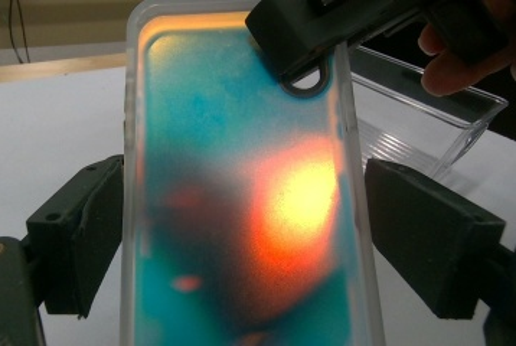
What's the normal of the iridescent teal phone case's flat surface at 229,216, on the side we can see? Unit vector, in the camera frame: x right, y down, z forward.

[0.13, -0.27, -0.95]

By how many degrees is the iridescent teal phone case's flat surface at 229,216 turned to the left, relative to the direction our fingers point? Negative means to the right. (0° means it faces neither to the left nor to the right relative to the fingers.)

1

